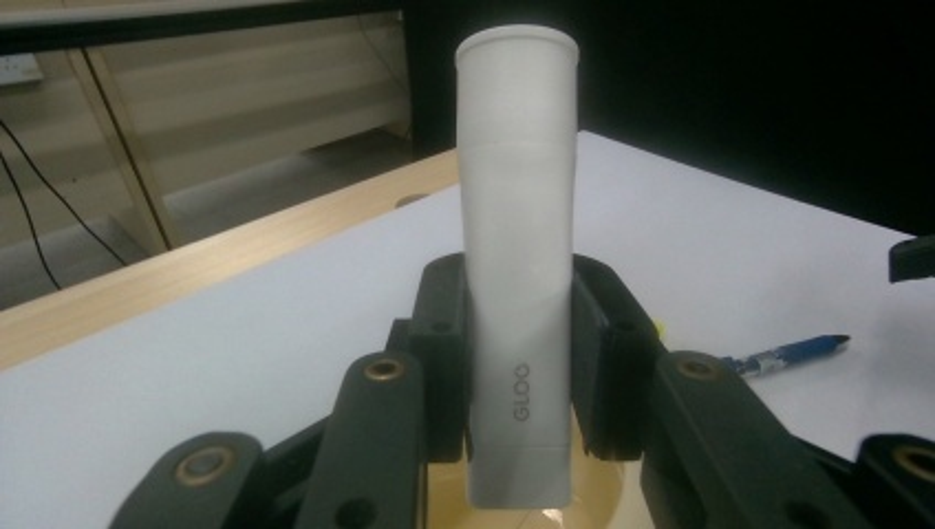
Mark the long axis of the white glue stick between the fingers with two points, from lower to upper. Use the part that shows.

(521,508) and (515,26)

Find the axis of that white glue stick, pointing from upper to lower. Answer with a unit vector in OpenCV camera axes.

(0.02, 1.00, 0.05)

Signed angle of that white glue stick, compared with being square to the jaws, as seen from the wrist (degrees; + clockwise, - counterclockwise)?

-1

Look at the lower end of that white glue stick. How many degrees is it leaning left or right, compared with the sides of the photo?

1 degree right.

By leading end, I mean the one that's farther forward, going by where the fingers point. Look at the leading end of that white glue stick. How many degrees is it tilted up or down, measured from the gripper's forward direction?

75 degrees up.

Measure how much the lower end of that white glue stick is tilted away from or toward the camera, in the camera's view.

4 degrees away from the camera.

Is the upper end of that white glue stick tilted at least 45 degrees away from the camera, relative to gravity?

No.

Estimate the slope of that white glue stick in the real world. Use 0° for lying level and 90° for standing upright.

56 degrees.

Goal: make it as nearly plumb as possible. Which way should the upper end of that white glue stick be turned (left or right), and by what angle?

Turn it 8 degrees right.

